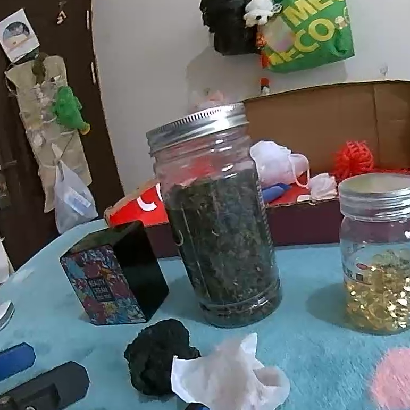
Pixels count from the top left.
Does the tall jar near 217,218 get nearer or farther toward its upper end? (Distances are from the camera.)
nearer

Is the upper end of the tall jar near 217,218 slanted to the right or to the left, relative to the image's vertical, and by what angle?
17° left

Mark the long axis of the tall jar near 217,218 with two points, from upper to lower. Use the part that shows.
188,114 and 253,322

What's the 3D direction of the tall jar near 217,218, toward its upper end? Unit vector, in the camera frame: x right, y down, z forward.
(-0.31, -0.92, -0.22)

